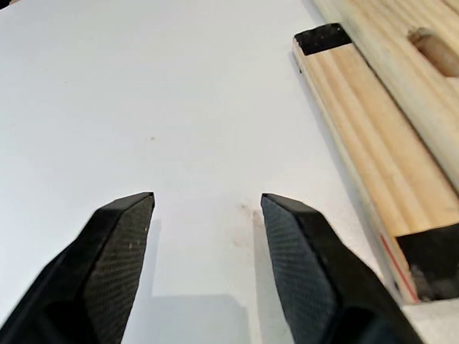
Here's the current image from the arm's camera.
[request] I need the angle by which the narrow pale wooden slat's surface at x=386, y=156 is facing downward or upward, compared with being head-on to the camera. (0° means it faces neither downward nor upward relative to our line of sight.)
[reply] upward by 35 deg
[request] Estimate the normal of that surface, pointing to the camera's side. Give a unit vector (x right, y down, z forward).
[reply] x=-0.23, y=-0.52, z=-0.82
